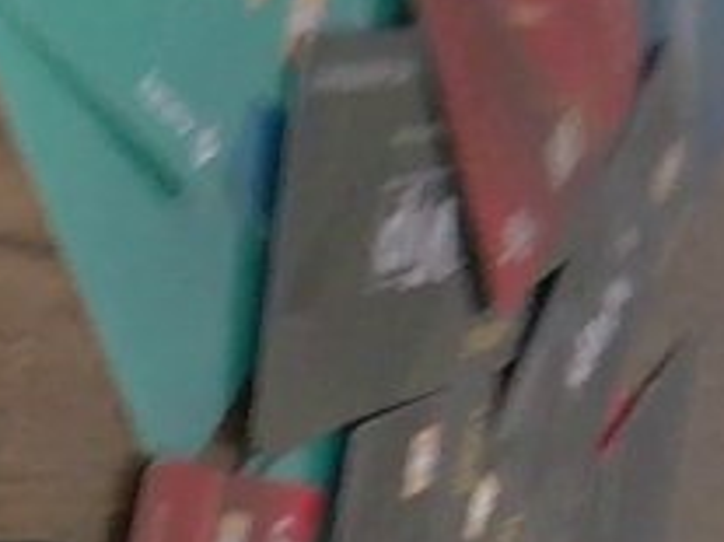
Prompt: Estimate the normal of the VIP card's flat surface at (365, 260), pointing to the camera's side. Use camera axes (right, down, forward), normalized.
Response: (0.90, 0.11, -0.43)

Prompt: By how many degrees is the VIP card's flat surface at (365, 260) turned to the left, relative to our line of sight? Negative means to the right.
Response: -64

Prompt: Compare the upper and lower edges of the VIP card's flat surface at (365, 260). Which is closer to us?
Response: Upper

